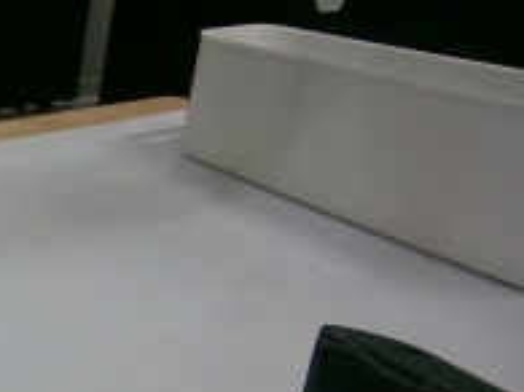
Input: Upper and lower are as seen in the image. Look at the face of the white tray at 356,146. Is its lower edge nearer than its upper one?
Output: no
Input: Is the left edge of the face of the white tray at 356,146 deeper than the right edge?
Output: yes
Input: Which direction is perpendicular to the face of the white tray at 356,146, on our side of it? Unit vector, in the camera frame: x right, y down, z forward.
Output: (-0.53, 0.22, -0.82)
